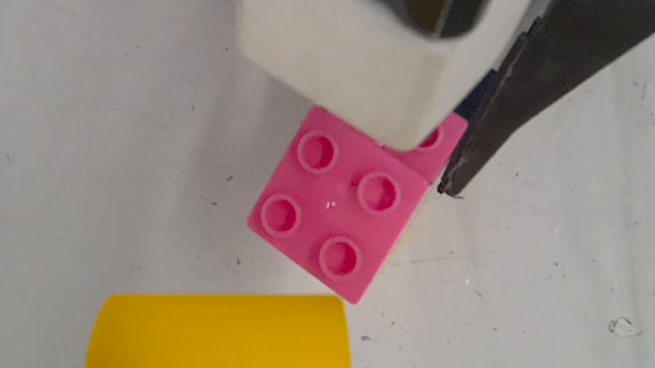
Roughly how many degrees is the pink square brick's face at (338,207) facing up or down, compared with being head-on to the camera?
8° down
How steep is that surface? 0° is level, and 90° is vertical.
5°
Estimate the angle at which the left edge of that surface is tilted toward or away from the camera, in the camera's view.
8° away
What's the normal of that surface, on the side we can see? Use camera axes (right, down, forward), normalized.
(-0.15, 0.11, -0.98)
